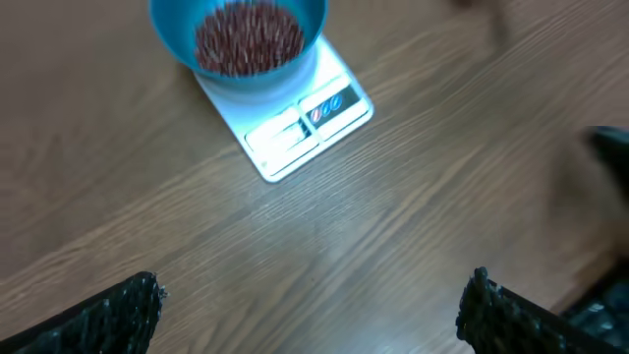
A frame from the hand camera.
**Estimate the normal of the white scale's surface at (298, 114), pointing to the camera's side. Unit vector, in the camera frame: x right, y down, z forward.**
(0.12, -0.10, -0.99)

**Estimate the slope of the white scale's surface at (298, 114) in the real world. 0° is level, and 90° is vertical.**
6°

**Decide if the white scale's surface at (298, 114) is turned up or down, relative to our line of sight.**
up

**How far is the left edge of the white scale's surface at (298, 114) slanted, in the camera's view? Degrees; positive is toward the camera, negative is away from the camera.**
4

